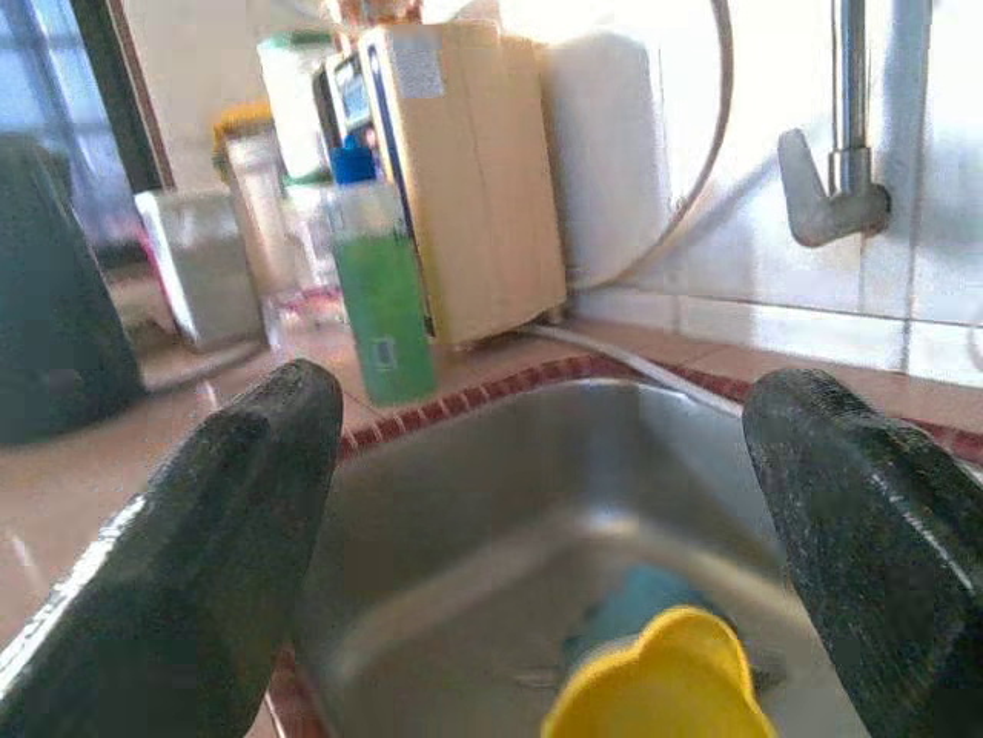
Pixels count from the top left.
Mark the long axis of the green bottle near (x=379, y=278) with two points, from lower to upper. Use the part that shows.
(x=405, y=402) and (x=351, y=146)
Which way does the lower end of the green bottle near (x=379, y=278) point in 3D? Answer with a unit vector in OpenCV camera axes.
(0.16, 0.95, 0.26)
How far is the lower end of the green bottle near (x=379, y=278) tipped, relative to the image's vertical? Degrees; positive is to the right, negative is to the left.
12
